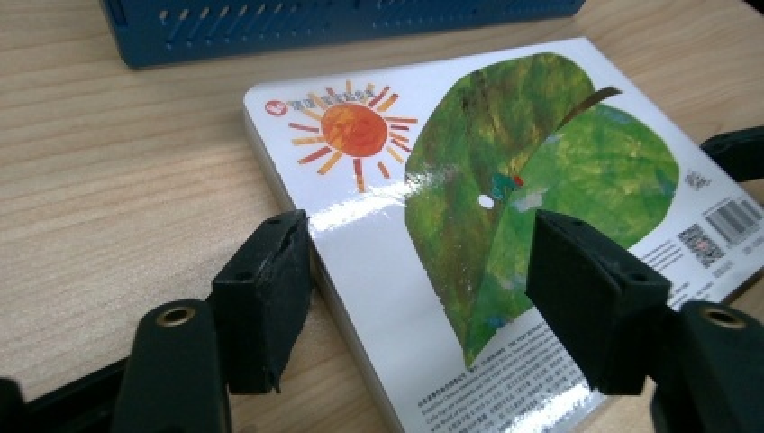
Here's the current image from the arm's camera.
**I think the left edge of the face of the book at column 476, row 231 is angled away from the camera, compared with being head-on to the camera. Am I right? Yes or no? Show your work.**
Normal (right, down, forward): [0.23, -0.47, -0.85]
Result: no

